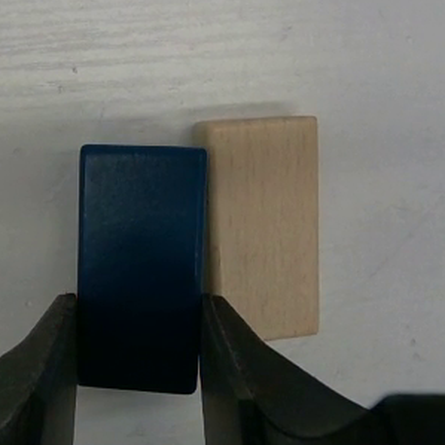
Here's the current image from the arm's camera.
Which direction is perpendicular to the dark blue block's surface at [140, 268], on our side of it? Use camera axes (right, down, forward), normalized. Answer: x=0.13, y=0.12, z=-0.99
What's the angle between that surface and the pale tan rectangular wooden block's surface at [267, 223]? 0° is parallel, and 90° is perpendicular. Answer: 10 degrees
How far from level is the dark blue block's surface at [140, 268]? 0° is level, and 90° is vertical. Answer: 10 degrees
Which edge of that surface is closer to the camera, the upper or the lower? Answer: upper
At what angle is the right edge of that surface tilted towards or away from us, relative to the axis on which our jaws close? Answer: 0 degrees
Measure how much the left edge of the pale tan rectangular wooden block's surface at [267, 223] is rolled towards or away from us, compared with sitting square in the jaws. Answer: towards by 10 degrees
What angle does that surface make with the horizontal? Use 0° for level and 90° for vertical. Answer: 1 degree
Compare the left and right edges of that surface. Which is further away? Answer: right
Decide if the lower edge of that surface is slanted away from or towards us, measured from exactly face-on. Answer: away
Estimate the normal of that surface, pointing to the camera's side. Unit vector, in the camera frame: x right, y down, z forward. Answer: x=0.29, y=0.16, z=-0.94
